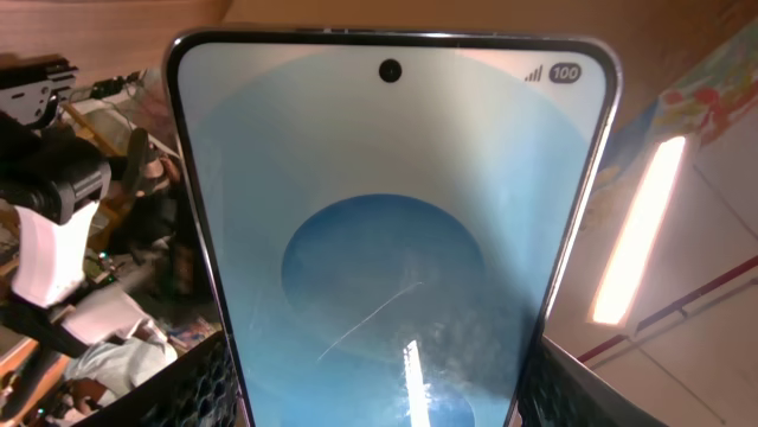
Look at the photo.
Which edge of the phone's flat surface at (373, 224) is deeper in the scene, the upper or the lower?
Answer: the lower edge
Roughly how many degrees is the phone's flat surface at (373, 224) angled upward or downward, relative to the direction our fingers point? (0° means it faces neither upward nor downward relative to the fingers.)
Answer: 0°
